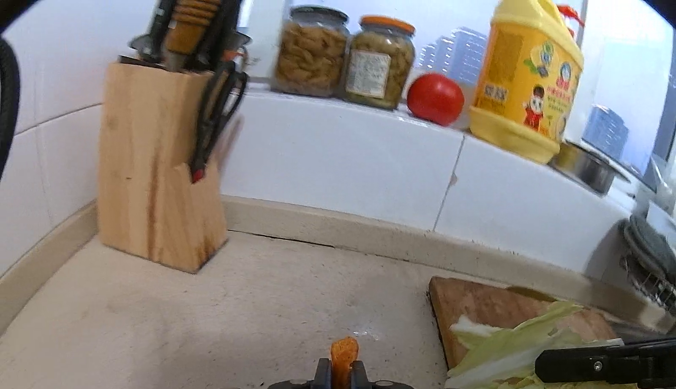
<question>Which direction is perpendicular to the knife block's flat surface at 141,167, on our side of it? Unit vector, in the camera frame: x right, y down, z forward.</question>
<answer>(-0.20, 0.32, -0.93)</answer>
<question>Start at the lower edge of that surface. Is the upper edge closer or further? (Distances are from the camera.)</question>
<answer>Closer</answer>
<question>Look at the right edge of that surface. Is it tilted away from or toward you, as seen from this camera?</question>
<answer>Toward</answer>
